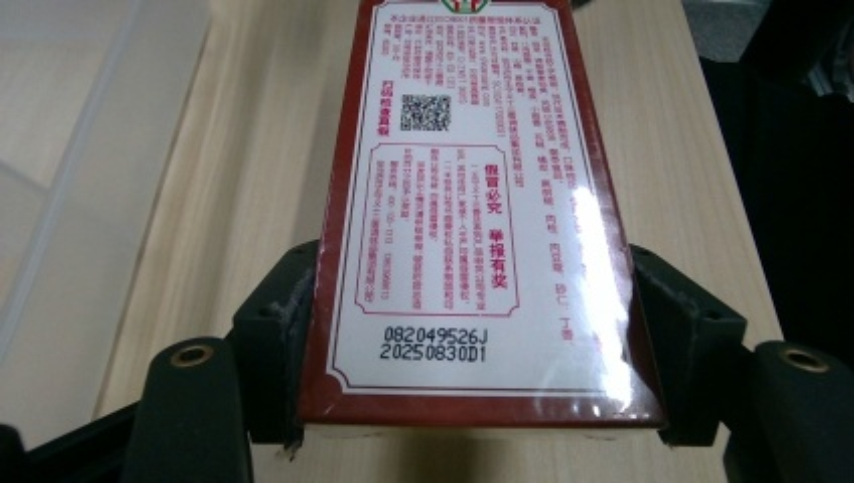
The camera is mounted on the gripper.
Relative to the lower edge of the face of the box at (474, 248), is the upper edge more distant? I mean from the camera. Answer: Yes
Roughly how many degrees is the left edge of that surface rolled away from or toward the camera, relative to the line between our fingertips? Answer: 0 deg
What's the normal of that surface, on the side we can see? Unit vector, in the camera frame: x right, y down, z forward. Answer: x=0.00, y=-0.44, z=-0.90
